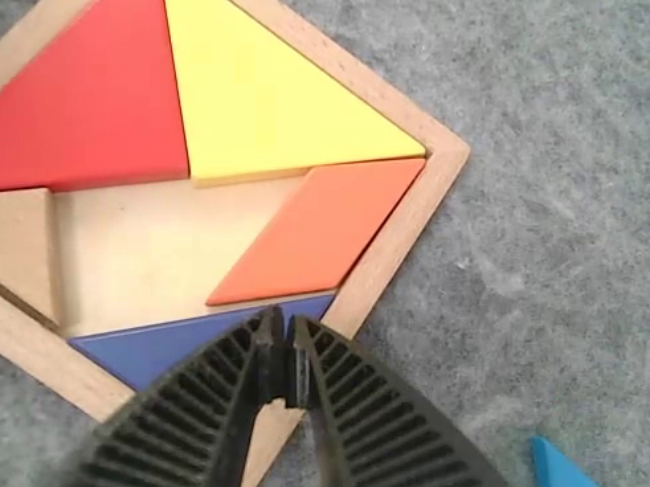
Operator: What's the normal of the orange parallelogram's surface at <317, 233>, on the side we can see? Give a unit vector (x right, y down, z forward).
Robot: (0.20, -0.20, -0.96)
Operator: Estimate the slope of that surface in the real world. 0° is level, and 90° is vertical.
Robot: 1°
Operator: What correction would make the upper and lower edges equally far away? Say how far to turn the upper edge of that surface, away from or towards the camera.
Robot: turn it 12° towards the camera
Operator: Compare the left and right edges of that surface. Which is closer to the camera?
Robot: left
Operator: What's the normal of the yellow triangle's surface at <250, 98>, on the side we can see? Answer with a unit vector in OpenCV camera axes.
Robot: (0.23, -0.20, -0.95)
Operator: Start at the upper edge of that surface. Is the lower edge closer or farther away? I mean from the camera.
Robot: closer
